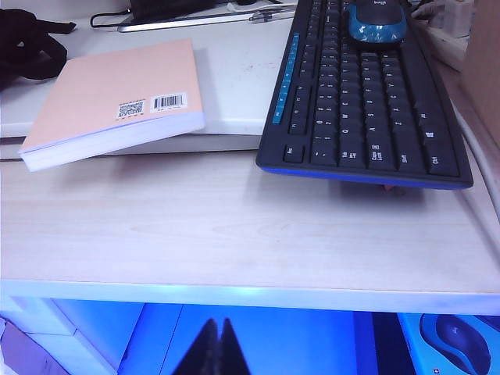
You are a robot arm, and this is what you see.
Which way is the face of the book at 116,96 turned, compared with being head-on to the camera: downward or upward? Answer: Up.
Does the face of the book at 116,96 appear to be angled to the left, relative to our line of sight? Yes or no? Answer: Yes.
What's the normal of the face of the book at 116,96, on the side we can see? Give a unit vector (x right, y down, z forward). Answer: (-0.12, -0.75, -0.65)
